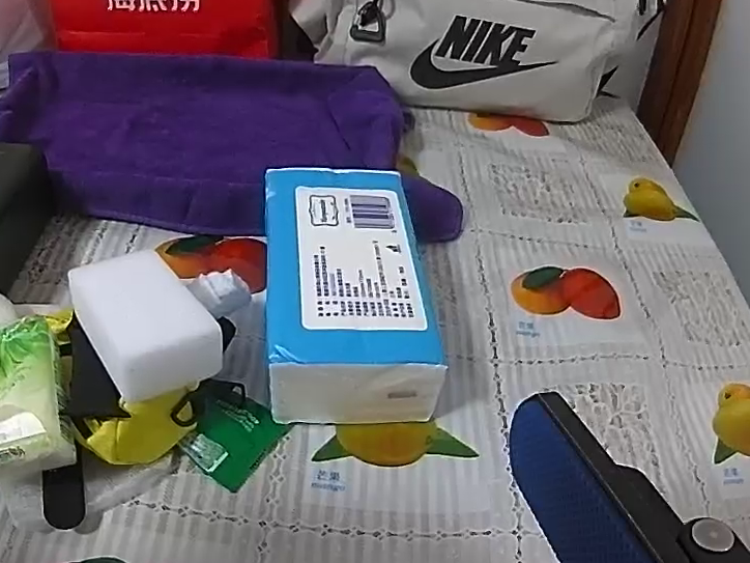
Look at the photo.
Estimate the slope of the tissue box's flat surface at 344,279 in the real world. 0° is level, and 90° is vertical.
2 degrees
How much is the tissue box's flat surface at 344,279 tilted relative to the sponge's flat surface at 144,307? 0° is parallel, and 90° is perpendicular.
6 degrees
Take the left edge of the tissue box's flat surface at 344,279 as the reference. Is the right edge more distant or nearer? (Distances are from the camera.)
more distant
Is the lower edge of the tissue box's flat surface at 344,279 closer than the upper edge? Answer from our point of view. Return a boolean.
true
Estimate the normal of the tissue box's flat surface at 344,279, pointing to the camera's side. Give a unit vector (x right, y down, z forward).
[0.14, -0.69, -0.71]
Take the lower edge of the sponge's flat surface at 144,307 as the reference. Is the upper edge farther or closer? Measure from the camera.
farther
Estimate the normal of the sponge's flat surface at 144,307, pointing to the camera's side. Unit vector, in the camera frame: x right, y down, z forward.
[0.09, -0.76, -0.65]
